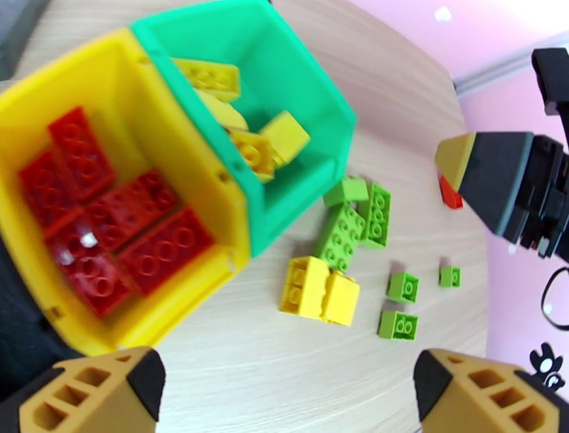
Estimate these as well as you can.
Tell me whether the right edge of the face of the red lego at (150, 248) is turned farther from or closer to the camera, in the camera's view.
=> Farther
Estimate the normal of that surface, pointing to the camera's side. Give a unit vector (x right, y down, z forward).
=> (0.57, -0.14, -0.81)
